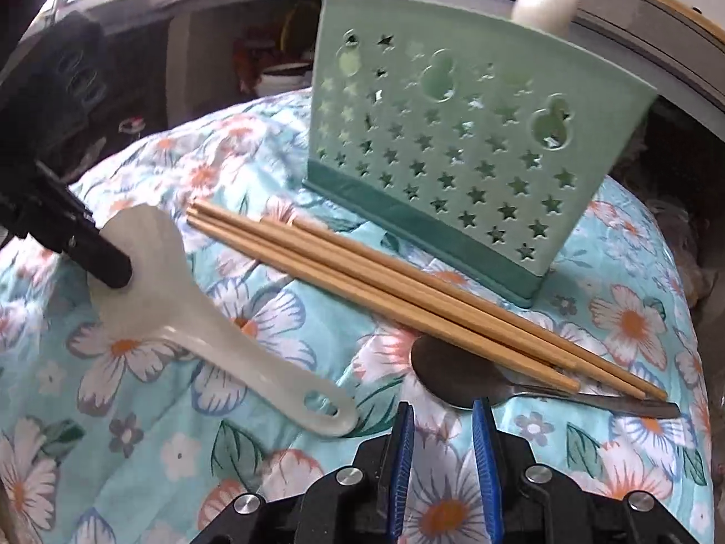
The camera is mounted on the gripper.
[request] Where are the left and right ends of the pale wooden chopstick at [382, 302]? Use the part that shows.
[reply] [188, 217] and [579, 388]
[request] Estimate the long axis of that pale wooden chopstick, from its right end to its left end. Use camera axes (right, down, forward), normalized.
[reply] x=-0.88, y=-0.38, z=0.28
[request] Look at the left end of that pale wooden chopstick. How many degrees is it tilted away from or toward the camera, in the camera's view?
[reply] away by 17°
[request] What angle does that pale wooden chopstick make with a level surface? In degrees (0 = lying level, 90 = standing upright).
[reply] 0°
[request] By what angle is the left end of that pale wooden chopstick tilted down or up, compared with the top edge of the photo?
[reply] up by 24°
